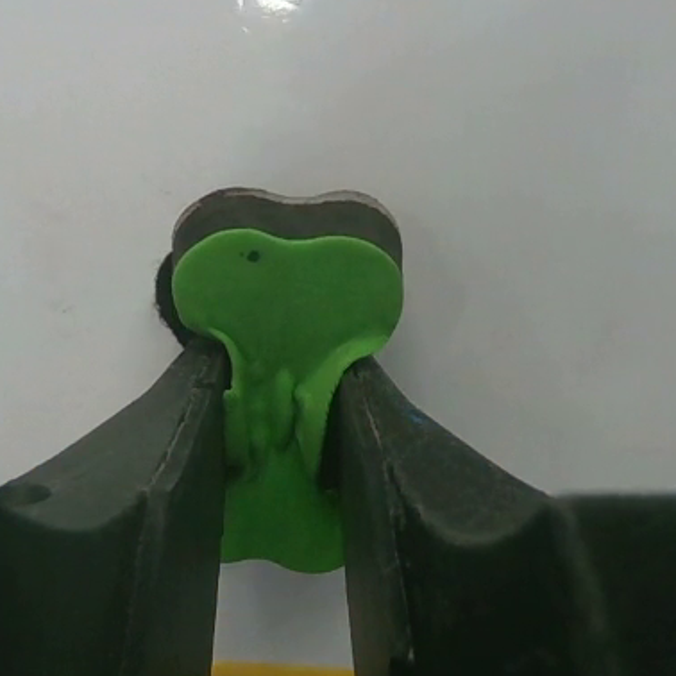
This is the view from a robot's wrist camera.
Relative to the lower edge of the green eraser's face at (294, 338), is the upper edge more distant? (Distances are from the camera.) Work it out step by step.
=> Normal (right, down, forward): x=0.08, y=0.35, z=-0.93
Result: no
